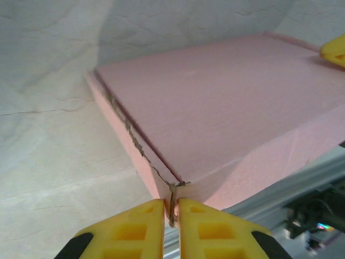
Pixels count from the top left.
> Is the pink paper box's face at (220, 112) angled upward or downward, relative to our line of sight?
upward
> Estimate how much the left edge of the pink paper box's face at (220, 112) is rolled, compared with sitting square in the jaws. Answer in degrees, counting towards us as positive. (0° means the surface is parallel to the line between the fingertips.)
1
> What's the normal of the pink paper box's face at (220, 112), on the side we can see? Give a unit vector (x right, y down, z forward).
(0.01, -0.76, -0.65)
